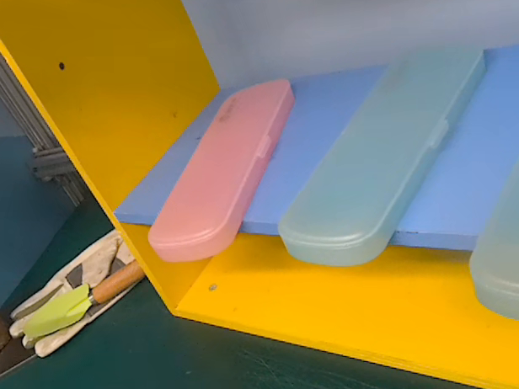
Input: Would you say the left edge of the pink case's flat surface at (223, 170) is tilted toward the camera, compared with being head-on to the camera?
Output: No.
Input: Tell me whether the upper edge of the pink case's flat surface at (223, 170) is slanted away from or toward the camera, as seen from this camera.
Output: Away.
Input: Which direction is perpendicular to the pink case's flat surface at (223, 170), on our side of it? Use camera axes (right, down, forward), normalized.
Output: [-0.36, -0.78, -0.50]
